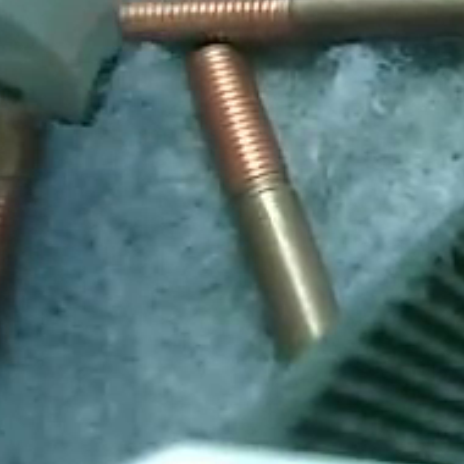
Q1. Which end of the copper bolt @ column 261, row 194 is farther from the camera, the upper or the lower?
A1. Upper.

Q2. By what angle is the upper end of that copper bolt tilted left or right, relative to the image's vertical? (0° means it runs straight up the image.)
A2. Left by 19°.

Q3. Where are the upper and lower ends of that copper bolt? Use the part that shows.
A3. column 208, row 45 and column 314, row 346

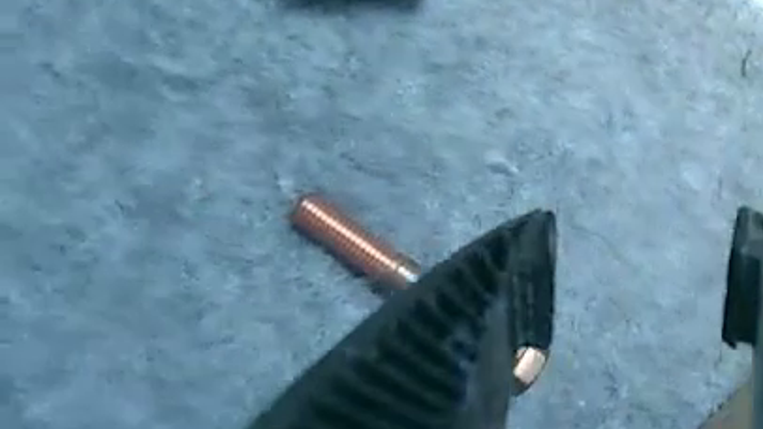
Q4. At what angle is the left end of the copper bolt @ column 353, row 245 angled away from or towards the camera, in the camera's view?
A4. Away by 3°.

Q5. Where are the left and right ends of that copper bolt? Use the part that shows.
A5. column 294, row 204 and column 410, row 285

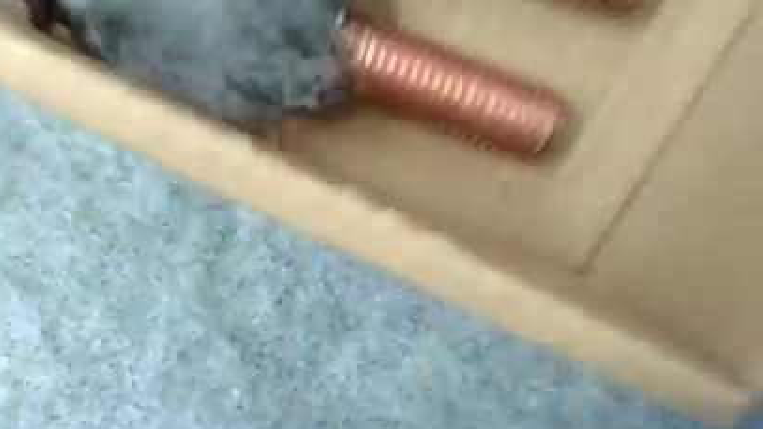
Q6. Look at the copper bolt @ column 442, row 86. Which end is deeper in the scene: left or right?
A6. Right.

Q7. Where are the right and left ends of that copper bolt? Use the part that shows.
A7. column 555, row 132 and column 332, row 42

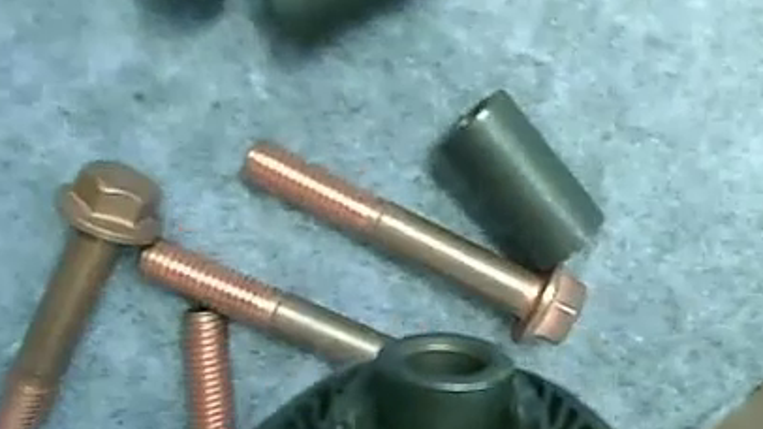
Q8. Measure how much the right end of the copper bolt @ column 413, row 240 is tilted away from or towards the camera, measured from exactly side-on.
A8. Towards by 2°.

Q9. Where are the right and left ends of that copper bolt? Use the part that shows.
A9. column 575, row 320 and column 246, row 157

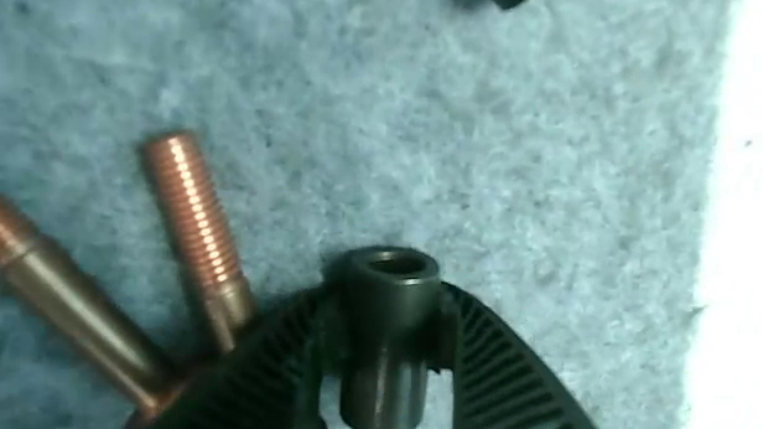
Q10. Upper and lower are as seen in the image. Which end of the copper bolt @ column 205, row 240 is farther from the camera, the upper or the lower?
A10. Lower.

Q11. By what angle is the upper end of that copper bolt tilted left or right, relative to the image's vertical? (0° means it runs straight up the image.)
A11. Left by 20°.

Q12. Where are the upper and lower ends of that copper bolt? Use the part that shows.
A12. column 166, row 134 and column 243, row 344

